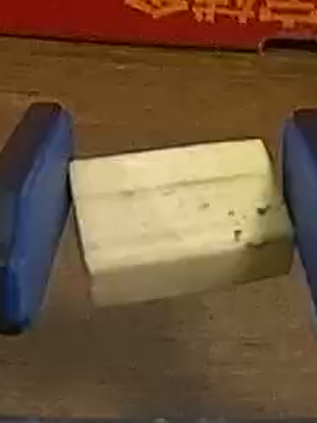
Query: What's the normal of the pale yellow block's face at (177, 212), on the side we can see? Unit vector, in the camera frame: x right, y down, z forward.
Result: (-0.04, -0.56, -0.83)
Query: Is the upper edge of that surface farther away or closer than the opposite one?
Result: farther away
